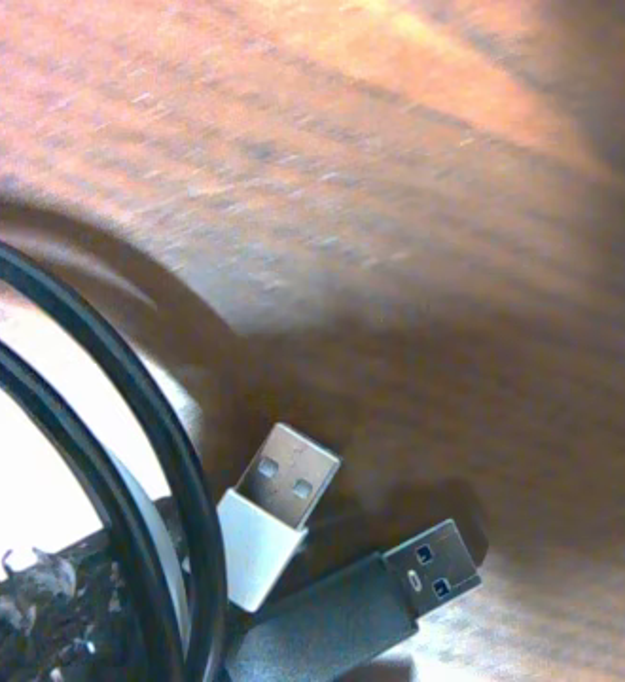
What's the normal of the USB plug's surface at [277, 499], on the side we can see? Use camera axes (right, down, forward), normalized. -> [-0.14, 0.02, -0.99]
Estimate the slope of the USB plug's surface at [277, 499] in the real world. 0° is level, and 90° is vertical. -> 5 deg
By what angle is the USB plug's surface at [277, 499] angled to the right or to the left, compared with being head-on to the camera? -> to the left by 11 deg
